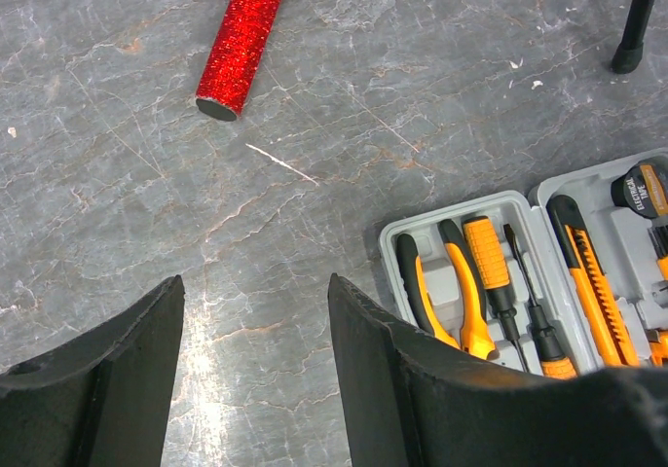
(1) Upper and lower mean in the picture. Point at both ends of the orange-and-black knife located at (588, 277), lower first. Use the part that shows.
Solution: (623, 366) and (557, 195)
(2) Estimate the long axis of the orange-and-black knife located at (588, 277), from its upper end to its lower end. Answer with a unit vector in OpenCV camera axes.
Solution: x=0.29, y=0.95, z=-0.09
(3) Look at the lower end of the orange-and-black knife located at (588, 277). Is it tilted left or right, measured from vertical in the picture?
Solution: Right.
